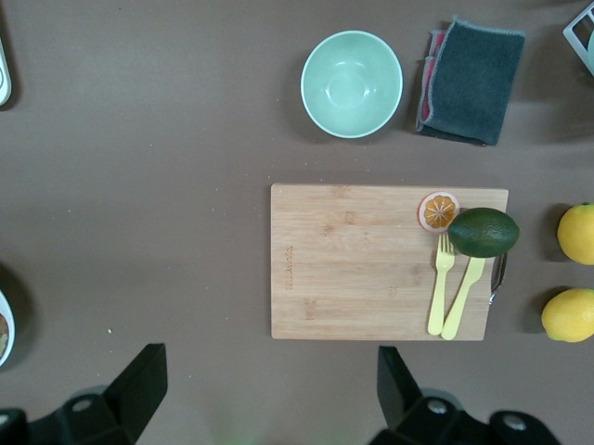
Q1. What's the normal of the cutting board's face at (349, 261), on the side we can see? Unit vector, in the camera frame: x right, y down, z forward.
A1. x=-0.01, y=0.25, z=-0.97

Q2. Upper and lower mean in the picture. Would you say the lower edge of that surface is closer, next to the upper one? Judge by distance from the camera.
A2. No.

